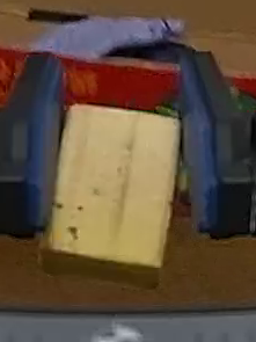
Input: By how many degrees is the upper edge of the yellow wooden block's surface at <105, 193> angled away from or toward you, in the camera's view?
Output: away by 8°
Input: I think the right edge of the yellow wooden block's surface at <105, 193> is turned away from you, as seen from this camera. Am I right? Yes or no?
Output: yes
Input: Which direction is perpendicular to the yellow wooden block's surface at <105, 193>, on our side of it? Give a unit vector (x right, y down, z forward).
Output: (0.19, -0.16, -0.97)
